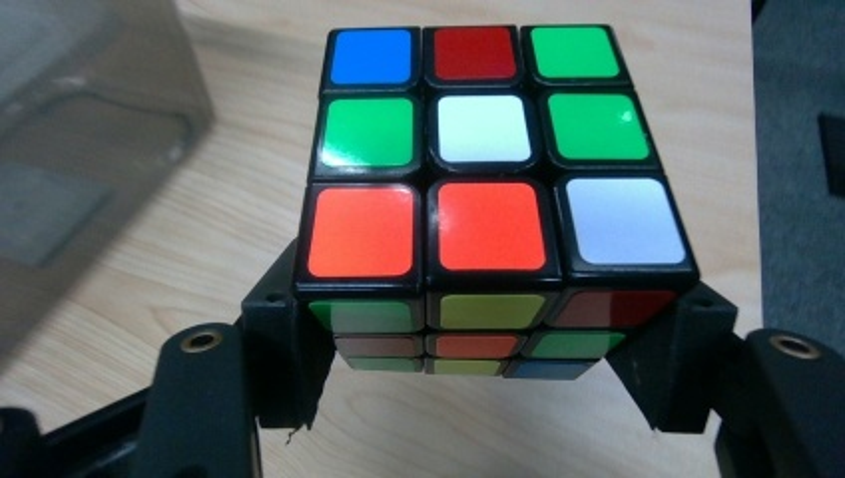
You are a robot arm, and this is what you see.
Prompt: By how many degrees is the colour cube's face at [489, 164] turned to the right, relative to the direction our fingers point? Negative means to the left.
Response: -4

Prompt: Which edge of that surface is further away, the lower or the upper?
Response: The upper edge.

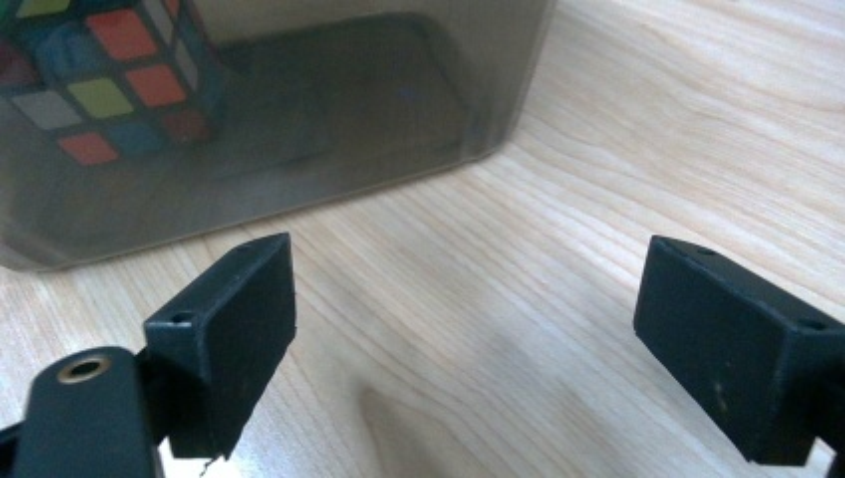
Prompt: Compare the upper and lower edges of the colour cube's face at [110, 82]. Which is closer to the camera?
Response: The upper edge.

